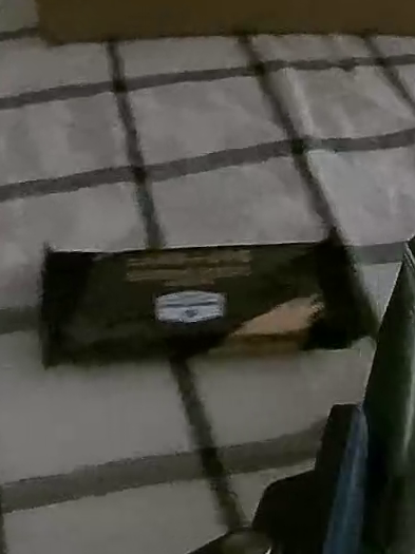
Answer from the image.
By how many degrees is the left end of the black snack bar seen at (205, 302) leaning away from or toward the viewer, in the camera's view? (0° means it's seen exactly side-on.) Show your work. Ends: left (40, 312); right (371, 292)
Axis, right to left (right, down, forward): x=-1.00, y=0.06, z=-0.03
Result: Toward by 1 degree.
